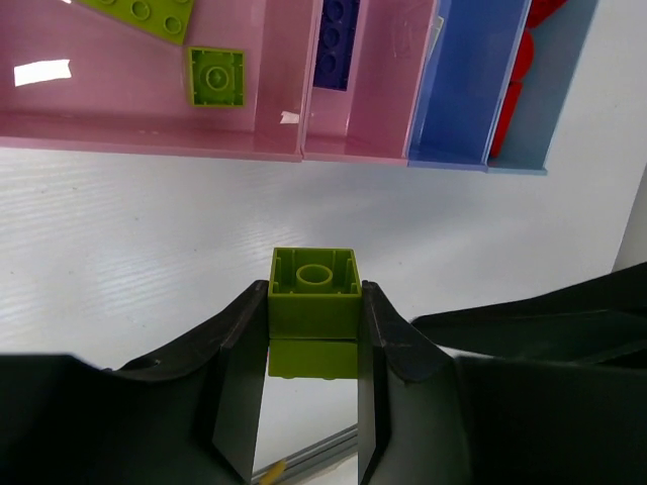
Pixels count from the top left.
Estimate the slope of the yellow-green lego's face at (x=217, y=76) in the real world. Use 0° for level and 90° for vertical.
1°.
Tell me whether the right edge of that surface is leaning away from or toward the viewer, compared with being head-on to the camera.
Away.
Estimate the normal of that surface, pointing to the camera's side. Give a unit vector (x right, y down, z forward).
[0.48, 0.38, -0.79]
